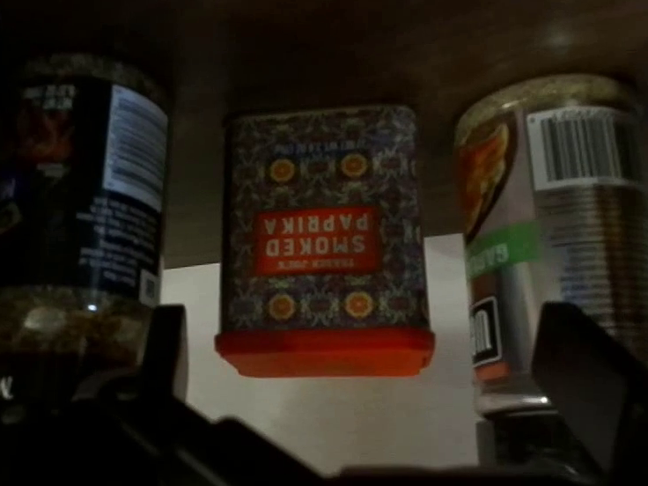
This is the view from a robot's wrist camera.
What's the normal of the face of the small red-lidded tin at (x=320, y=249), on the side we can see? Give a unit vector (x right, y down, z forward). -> [-0.07, -0.35, -0.93]
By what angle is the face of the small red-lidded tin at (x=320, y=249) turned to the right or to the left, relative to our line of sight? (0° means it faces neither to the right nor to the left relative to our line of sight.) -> 4° left
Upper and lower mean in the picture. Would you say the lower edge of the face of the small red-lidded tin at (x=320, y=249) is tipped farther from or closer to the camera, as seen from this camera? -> Closer
